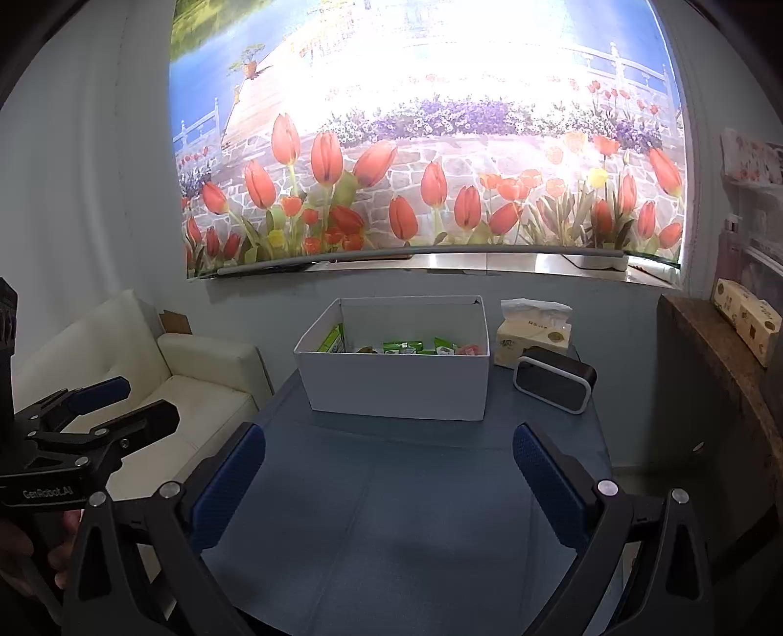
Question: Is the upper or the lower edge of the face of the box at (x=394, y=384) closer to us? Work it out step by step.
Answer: Normal (right, down, forward): x=-0.19, y=0.45, z=-0.87
Result: the upper edge

